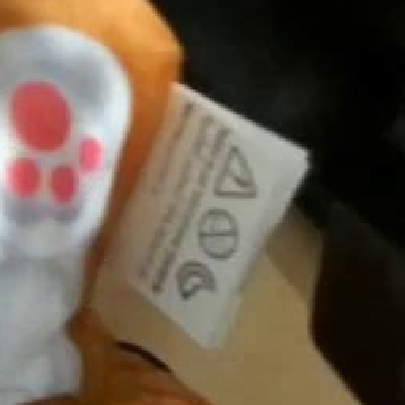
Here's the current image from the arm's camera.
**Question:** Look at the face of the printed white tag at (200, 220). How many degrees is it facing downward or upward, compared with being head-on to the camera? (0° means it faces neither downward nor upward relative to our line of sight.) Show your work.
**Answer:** Normal (right, down, forward): (-0.52, 0.04, -0.85)
Result: 4° down

